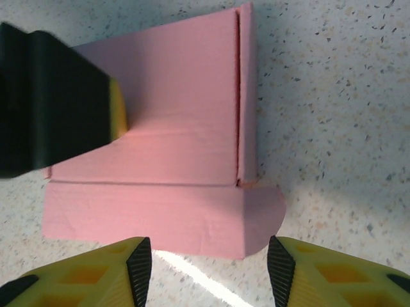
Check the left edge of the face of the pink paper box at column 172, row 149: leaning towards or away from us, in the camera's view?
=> away from us
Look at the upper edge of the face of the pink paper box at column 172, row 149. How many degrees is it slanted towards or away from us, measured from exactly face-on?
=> away from us by 4 degrees
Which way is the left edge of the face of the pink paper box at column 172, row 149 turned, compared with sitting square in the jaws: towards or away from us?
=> away from us
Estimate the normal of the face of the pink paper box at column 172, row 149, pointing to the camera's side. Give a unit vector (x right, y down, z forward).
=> x=-0.35, y=-0.05, z=-0.94
